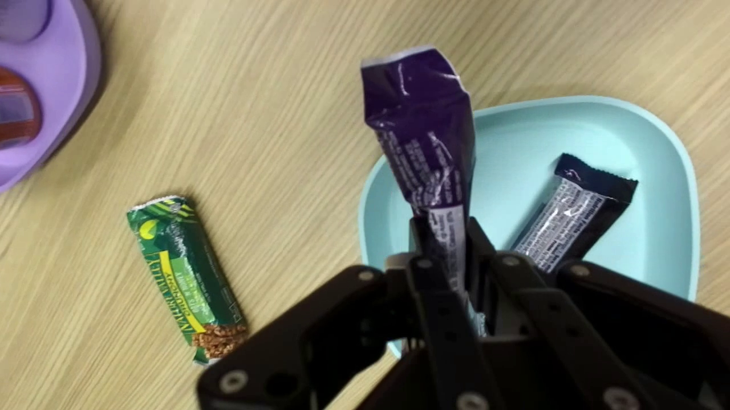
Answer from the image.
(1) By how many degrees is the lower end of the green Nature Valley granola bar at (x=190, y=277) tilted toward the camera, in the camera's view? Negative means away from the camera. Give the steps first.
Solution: Ends: lower (x=225, y=355); upper (x=155, y=199)
Axis, upper to lower (right, down, forward): (0.29, 0.92, 0.26)
Result: -16
